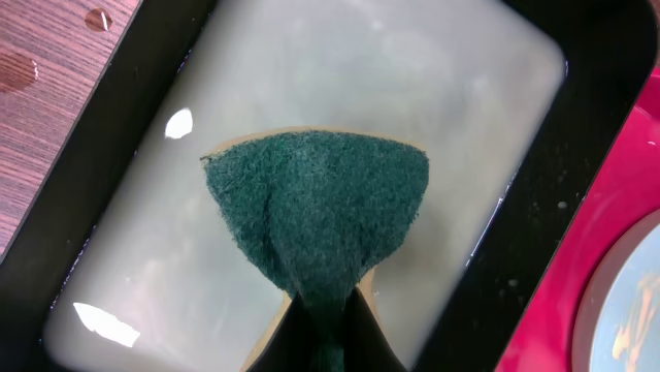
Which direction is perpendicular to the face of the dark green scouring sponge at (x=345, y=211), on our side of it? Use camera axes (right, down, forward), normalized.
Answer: [0.15, 0.00, -0.99]
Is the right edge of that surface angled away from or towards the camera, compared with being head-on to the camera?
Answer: Away from the camera.
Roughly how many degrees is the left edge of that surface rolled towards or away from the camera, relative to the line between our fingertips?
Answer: Towards the camera by 9 deg.
